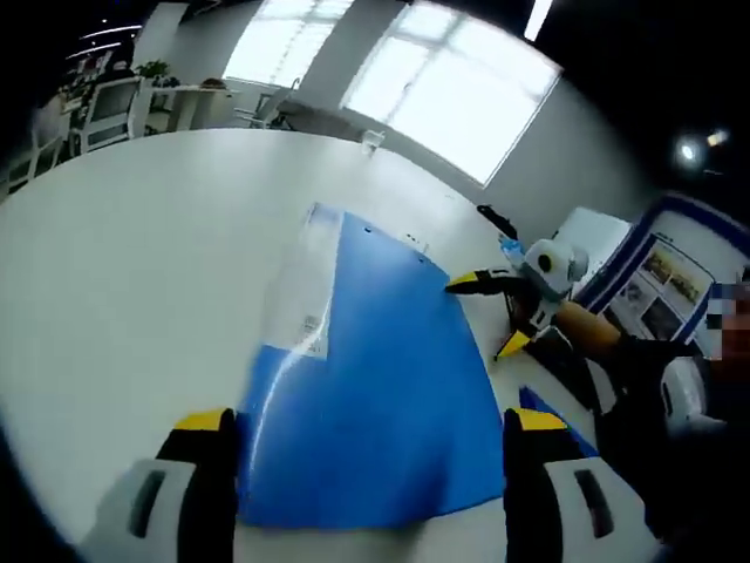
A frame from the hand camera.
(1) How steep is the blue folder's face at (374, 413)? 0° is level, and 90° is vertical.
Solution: 2°
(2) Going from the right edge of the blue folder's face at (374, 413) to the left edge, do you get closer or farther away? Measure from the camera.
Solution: closer
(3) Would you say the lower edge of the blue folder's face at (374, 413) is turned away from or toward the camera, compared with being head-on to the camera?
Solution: toward
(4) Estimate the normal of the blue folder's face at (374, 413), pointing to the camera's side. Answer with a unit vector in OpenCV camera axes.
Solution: (0.47, -0.73, -0.50)
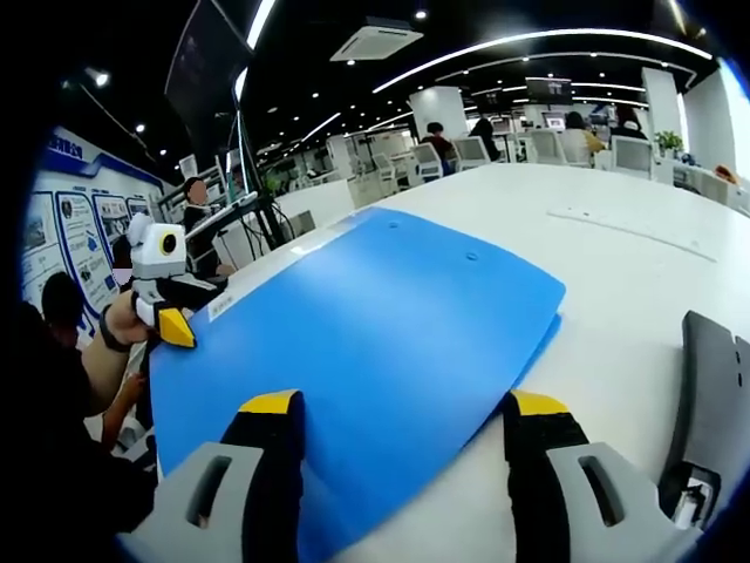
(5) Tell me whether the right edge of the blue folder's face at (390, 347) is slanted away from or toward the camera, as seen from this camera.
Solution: toward
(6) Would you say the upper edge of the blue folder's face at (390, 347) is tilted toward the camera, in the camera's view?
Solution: no
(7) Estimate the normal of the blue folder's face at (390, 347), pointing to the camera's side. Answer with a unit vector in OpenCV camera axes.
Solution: (-0.19, -0.71, -0.68)
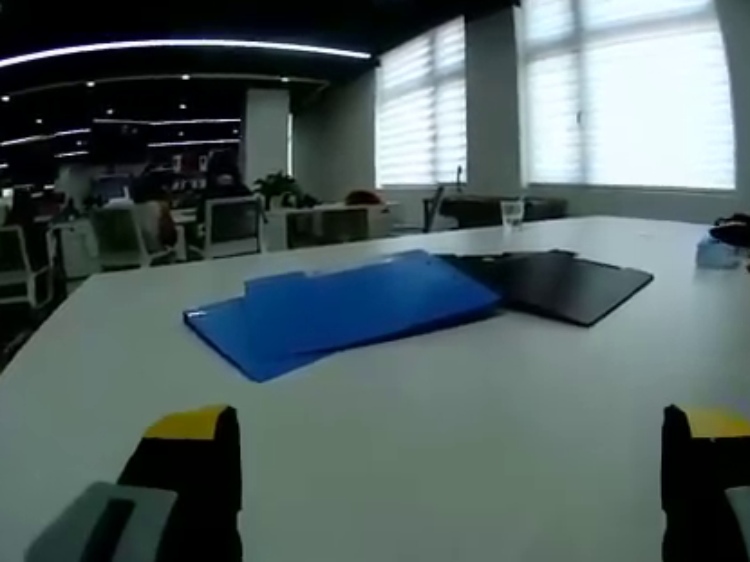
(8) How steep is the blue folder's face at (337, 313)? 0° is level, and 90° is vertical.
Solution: 9°
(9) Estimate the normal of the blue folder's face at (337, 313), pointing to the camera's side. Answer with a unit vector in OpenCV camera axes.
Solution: (-0.07, -0.91, -0.40)
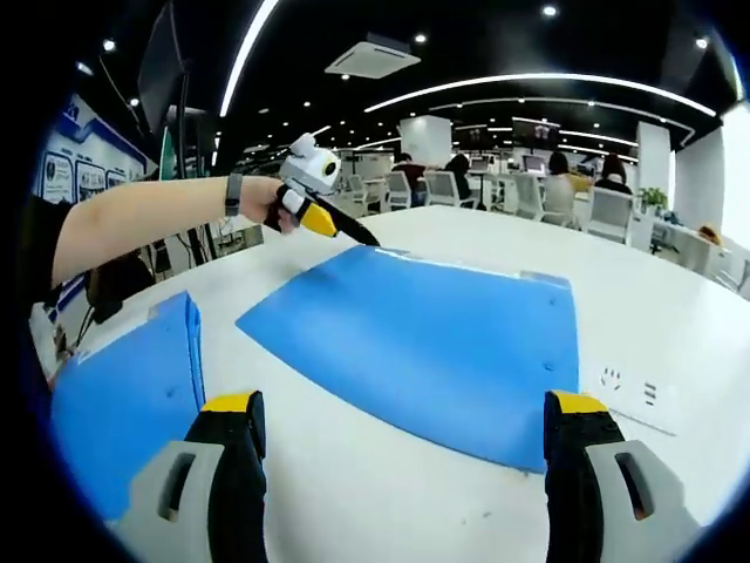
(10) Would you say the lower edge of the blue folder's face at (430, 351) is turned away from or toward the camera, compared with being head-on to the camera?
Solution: toward
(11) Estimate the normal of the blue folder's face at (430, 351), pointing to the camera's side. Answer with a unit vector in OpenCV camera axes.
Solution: (-0.14, -0.88, -0.46)
